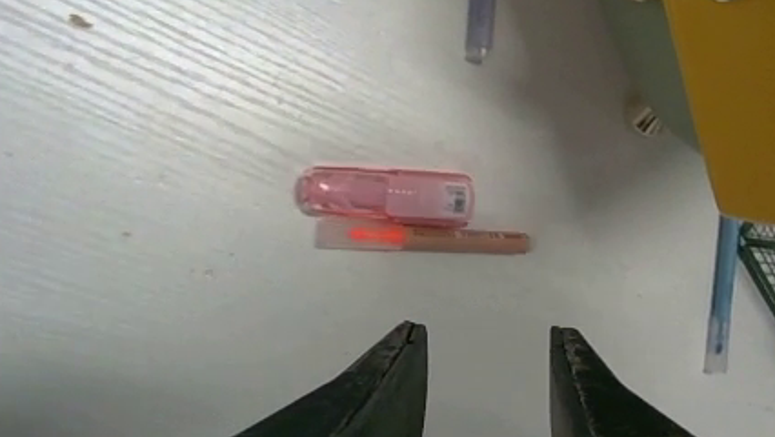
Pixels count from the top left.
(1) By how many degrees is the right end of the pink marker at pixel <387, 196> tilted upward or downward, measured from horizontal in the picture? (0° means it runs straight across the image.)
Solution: Downward by 4 deg
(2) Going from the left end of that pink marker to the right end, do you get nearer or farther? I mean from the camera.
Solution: Farther
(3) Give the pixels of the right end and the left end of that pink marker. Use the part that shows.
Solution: <473, 201> and <297, 190>
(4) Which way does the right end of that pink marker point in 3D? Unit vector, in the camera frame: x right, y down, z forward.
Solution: x=0.93, y=0.04, z=0.36
